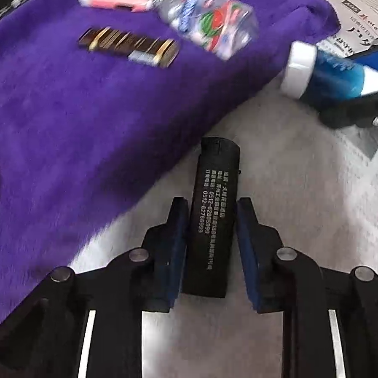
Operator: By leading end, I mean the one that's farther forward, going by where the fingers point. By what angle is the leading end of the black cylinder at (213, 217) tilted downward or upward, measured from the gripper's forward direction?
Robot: upward by 47 degrees
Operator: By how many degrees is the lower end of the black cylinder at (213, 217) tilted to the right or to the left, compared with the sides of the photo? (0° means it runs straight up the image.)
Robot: to the left by 8 degrees
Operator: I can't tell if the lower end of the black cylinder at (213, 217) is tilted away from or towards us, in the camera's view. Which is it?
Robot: towards us
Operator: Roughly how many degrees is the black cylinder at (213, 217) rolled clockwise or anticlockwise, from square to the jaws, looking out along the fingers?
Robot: clockwise by 10 degrees
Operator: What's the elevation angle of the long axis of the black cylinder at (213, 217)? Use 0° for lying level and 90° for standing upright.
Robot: 2 degrees
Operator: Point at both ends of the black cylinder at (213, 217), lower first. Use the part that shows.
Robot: (202, 297) and (223, 137)
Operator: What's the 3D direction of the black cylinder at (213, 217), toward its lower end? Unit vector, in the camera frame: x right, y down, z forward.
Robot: x=-0.16, y=0.95, z=-0.27
